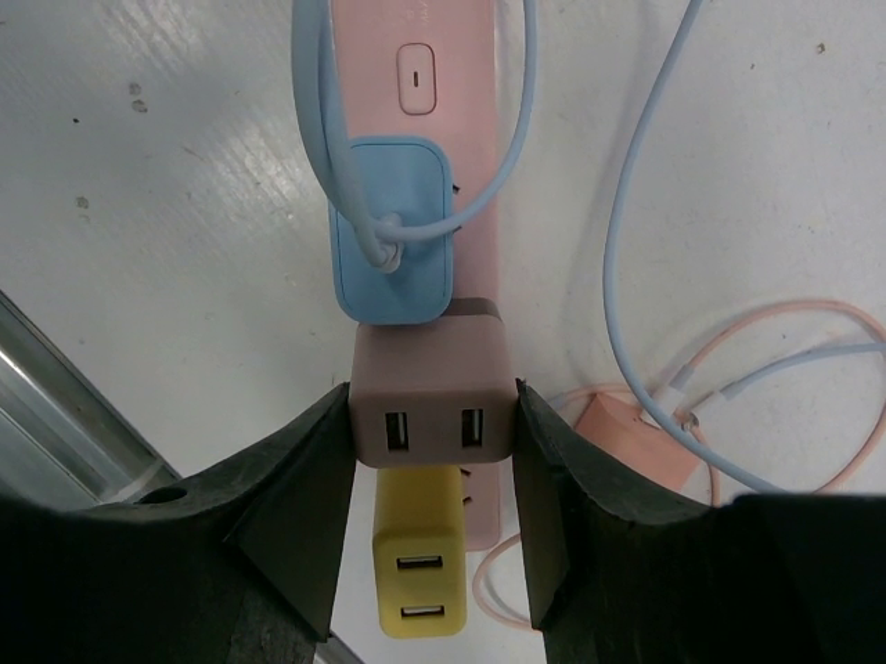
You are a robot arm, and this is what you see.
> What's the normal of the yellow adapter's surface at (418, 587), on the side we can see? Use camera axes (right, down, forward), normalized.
[0.03, 0.31, -0.95]
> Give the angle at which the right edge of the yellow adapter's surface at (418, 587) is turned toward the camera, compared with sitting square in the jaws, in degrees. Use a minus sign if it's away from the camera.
-3
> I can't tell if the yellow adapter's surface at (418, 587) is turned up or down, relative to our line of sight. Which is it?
Down.
